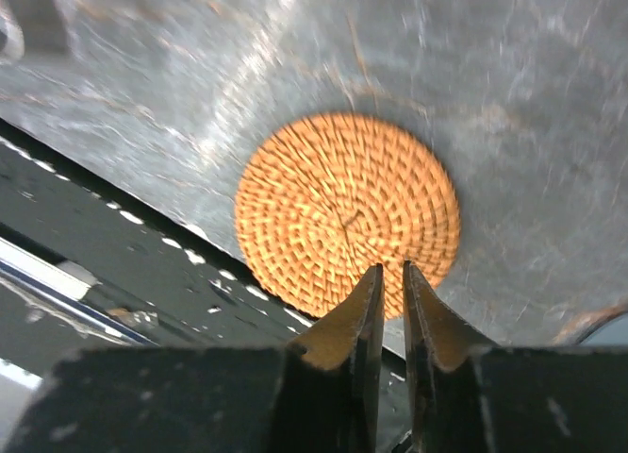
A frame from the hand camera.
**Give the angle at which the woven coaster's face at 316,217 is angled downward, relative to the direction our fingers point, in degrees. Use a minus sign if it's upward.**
-30

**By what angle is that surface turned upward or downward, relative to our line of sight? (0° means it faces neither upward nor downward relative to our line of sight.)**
Downward by 20°.

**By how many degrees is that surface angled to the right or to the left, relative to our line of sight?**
To the left by 14°.

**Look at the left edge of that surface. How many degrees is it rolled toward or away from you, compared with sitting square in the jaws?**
Away from me by 3°.

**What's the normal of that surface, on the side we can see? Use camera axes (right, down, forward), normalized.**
[-0.23, 0.35, -0.91]

